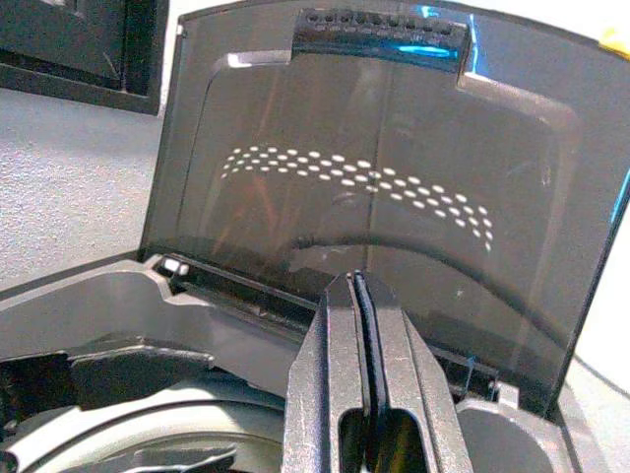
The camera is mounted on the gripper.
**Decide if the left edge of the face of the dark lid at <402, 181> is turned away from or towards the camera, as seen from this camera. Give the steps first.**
Normal (right, down, forward): (-0.38, 0.10, -0.92)
Result: Away.

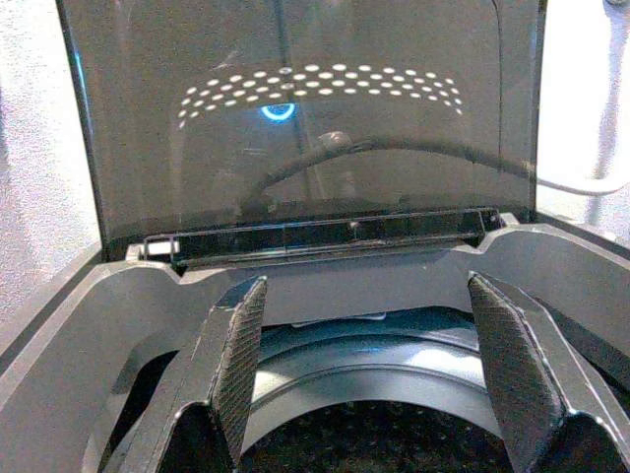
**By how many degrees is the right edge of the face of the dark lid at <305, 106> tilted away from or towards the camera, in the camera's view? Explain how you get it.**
Normal (right, down, forward): (0.14, 0.27, -0.95)
Result: Away by 7°.

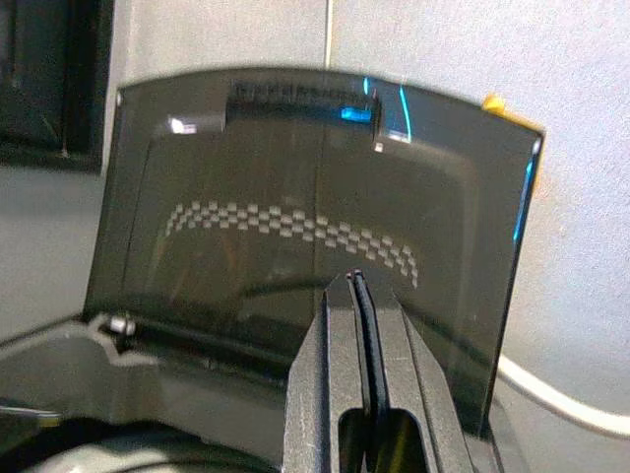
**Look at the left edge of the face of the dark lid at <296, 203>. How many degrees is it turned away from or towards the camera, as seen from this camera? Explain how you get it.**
Normal (right, down, forward): (-0.27, 0.08, -0.96)
Result: Away by 18°.

